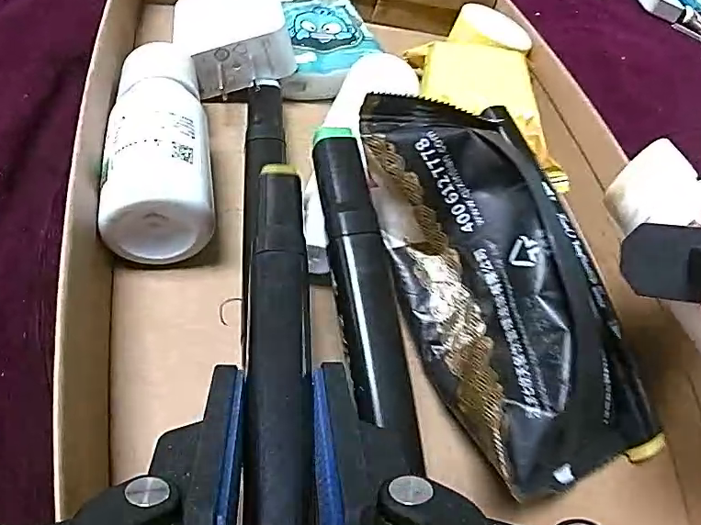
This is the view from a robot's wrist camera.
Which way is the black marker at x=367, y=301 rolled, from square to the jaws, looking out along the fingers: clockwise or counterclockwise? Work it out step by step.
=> Ends: upper x=326, y=126; lower x=403, y=478
Axis, lower to upper (right, down, forward): (-0.20, -0.89, 0.41)
Fingers: (-0.14, -0.30, 0.94)
Result: counterclockwise
